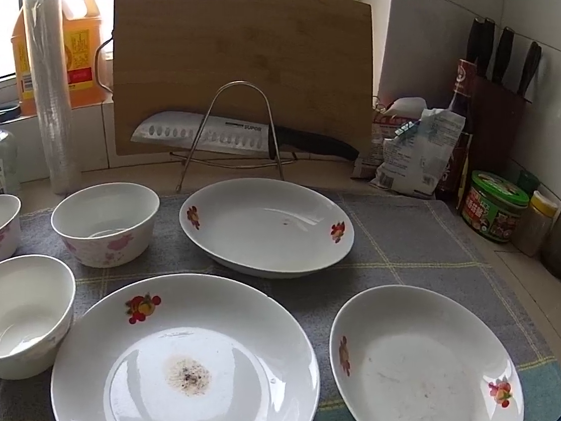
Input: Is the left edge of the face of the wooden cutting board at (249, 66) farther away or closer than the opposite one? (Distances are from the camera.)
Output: closer
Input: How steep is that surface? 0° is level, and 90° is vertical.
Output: 71°
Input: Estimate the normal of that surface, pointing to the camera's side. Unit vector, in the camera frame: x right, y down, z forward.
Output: [0.29, 0.19, -0.94]
